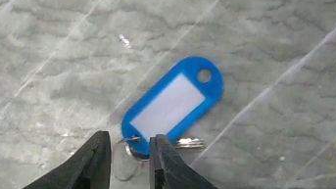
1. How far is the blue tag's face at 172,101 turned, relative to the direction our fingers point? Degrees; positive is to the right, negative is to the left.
-13
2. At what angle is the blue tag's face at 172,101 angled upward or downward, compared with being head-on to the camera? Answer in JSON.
{"direction": "down", "degrees": 11}
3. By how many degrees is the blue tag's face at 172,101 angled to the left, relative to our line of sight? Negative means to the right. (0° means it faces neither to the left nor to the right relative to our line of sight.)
6
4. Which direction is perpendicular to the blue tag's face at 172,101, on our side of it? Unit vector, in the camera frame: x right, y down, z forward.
[-0.11, 0.16, -0.98]
